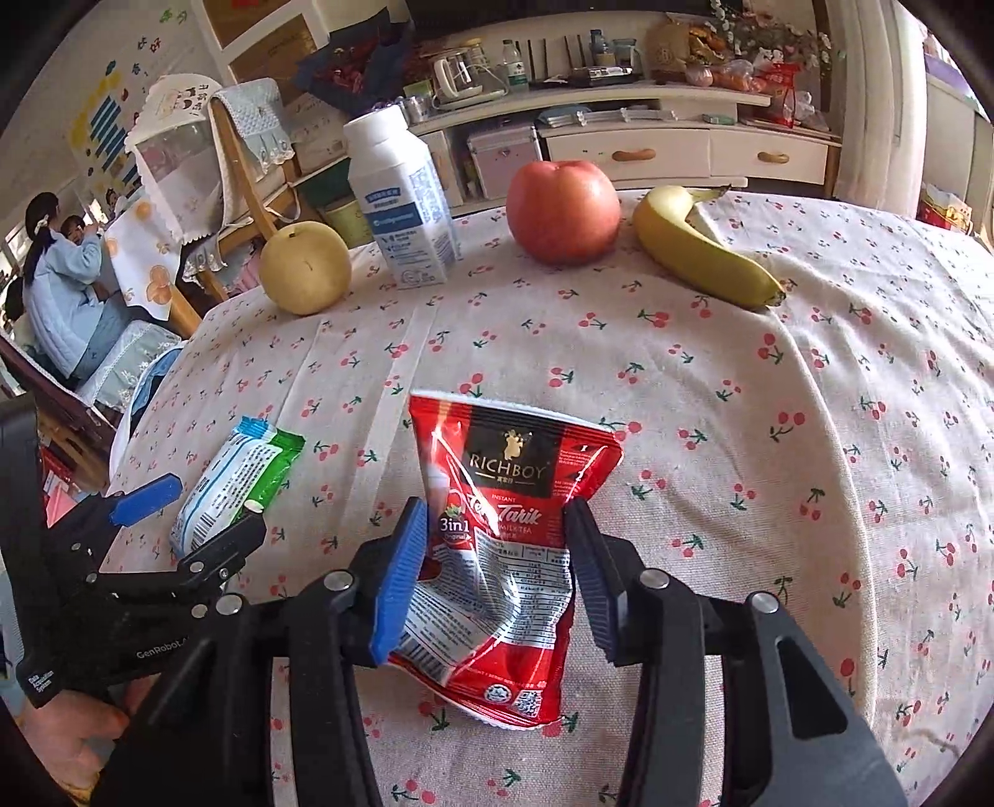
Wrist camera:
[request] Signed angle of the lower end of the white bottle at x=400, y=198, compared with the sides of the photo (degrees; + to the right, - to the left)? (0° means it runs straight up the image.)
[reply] 19
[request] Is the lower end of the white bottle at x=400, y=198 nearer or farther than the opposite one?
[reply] farther
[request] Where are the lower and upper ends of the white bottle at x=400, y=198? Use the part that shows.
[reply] x=431, y=286 and x=372, y=112
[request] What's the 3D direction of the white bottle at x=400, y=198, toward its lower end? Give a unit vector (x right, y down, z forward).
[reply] x=0.20, y=0.66, z=0.73
